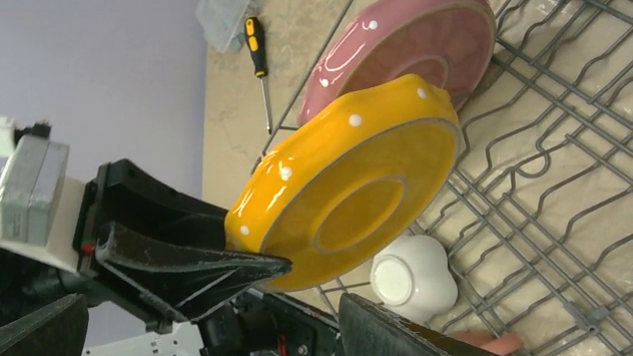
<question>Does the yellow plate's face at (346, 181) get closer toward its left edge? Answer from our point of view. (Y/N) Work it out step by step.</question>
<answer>Normal (right, down, forward): (0.55, 0.63, -0.55)
Result: Y</answer>
